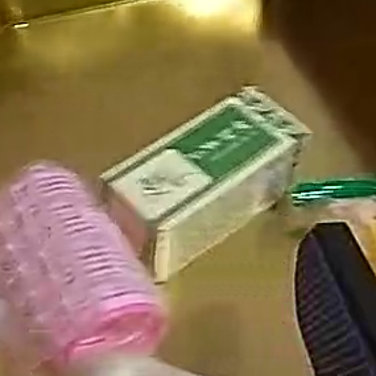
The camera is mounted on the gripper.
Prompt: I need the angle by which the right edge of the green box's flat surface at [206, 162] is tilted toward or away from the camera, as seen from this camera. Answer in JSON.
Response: {"direction": "away", "degrees": 7}

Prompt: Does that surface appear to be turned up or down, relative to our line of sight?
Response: up

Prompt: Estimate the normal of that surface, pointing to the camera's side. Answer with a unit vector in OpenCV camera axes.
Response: [0.08, -0.64, -0.77]

